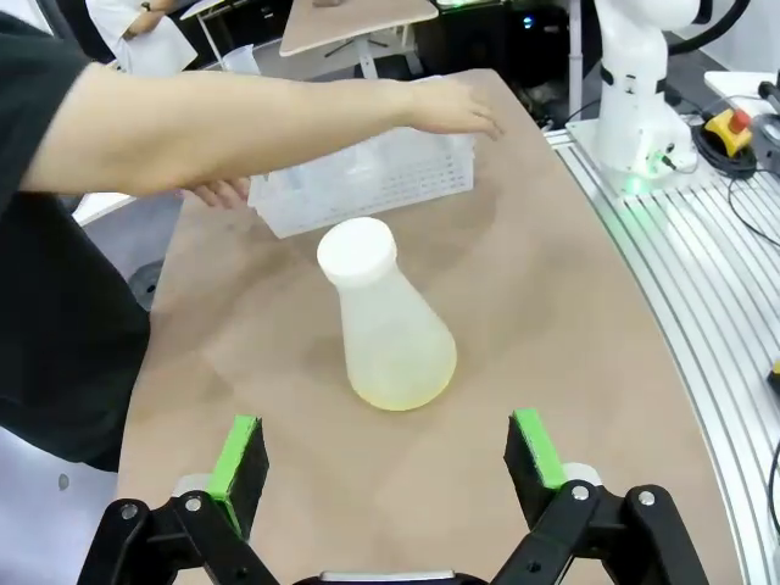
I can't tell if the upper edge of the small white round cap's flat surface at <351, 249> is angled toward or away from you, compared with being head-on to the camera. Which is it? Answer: Away.
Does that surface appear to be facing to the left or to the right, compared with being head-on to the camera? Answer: Left.
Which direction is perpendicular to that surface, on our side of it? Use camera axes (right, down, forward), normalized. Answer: (-0.21, -0.56, -0.80)
